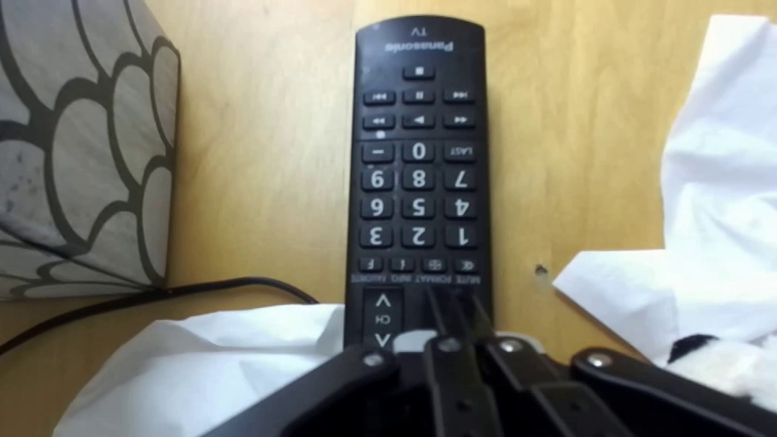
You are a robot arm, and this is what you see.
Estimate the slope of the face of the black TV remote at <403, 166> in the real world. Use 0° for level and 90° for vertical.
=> 1°
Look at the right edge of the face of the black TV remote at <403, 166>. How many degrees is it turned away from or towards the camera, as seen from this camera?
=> towards by 1°
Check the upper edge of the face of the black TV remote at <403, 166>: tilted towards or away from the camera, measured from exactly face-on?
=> away
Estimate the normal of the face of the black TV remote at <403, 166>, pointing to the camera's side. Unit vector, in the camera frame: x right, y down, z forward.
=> [-0.04, -0.33, -0.94]
